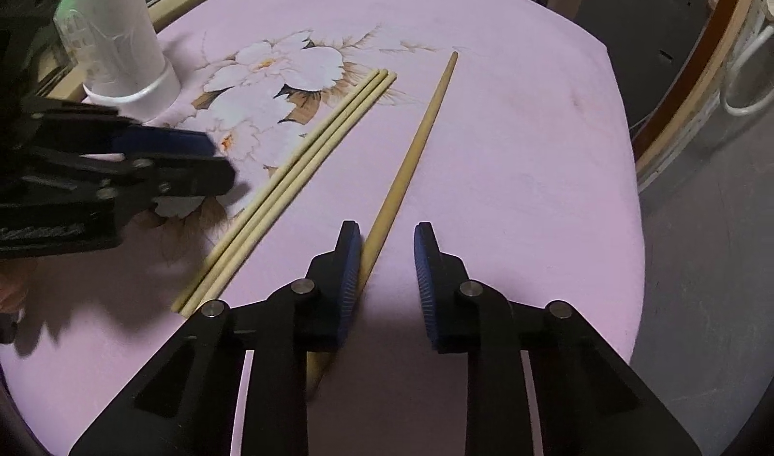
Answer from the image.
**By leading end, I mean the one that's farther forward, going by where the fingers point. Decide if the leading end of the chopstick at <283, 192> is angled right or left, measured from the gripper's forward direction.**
Right

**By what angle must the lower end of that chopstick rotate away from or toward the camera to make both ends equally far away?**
Turn it away from the camera by 22°

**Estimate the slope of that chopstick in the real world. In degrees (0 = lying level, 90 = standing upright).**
1°

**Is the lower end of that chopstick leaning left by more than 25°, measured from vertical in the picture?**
Yes

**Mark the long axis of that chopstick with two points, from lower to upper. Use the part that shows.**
<188, 319> and <389, 70>

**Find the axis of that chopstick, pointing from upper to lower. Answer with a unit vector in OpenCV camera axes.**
[-0.47, 0.80, -0.37]

